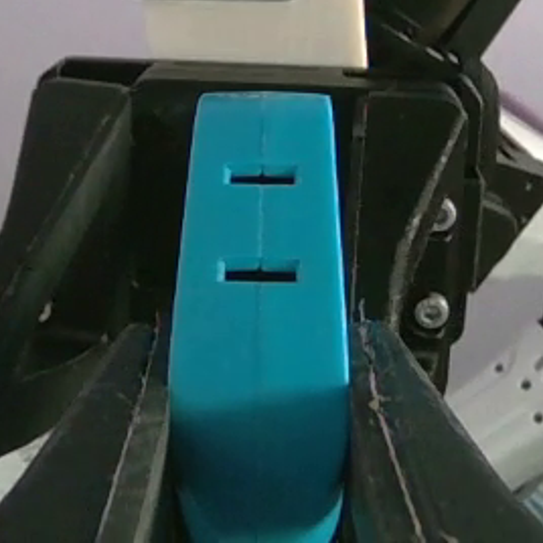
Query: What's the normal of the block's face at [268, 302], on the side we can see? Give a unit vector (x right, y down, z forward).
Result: [0.01, -0.66, -0.75]
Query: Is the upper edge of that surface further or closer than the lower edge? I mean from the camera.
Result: Further.
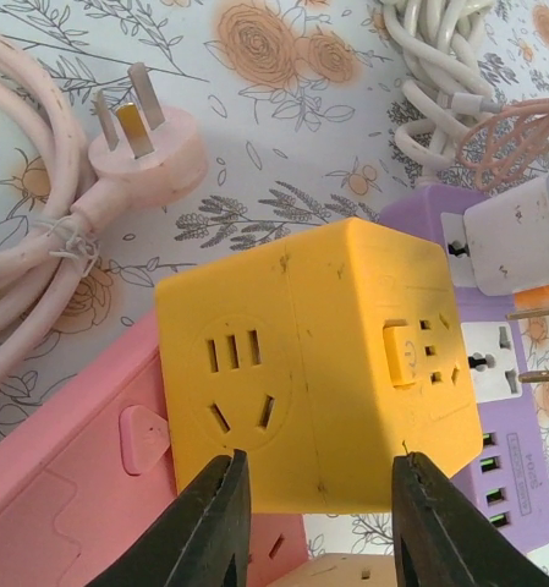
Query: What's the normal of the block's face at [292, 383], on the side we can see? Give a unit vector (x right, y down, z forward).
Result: [-0.60, -0.03, -0.80]
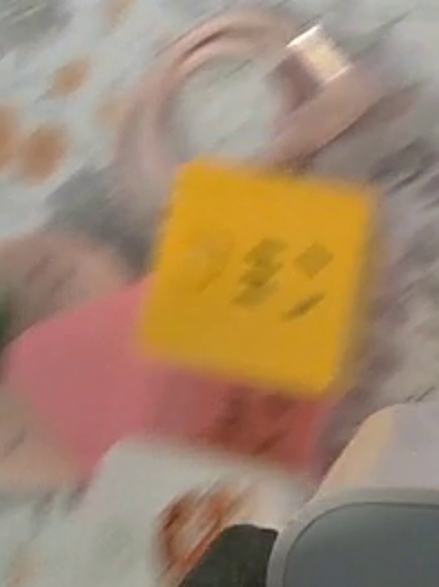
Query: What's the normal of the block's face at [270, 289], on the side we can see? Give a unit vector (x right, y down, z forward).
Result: [-0.22, -0.13, -0.97]
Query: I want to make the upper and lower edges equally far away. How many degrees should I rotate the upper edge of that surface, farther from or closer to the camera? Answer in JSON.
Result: {"turn": "closer", "degrees": 8}
